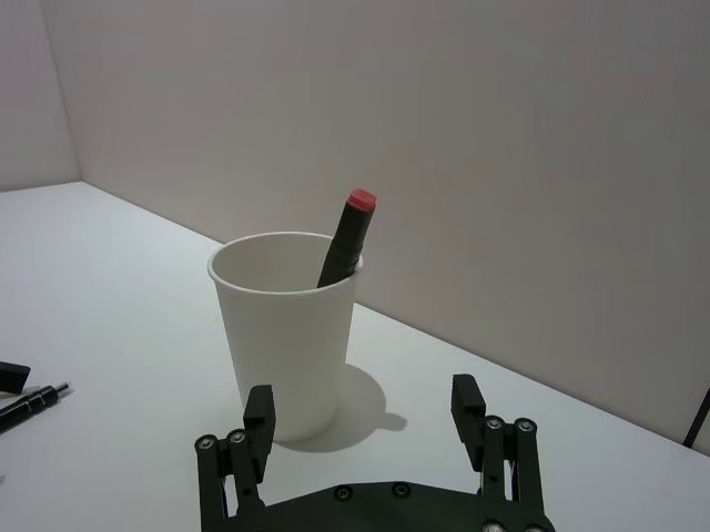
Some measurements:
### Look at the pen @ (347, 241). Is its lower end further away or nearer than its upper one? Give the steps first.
Ends: lower (328, 290); upper (367, 191)
Axis, upper to lower (right, down, forward): x=-0.34, y=0.80, z=0.49
Result: further away

